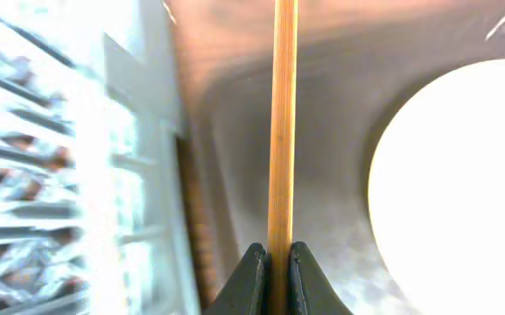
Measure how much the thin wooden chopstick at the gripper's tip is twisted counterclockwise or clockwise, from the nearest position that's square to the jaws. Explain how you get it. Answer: Ends: upper (288, 0); lower (277, 314)
Axis, lower to upper (right, down, forward): (0.05, -0.99, 0.11)
Fingers: (0.07, -0.44, 0.90)
Result: 2° CW
